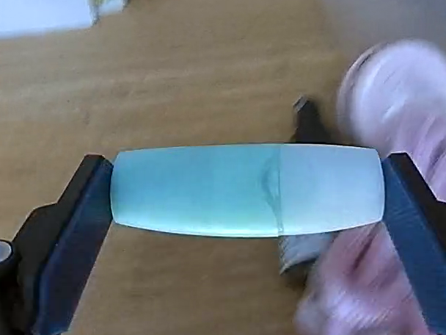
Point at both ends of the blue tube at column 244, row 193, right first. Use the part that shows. column 385, row 187 and column 103, row 189
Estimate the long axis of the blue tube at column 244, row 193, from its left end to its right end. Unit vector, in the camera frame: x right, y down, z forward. x=0.99, y=0.00, z=-0.14
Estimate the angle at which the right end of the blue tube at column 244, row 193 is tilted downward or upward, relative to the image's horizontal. 0°
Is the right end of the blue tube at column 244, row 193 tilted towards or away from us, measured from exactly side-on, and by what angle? towards by 6°
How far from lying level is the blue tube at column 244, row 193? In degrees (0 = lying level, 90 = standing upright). 7°
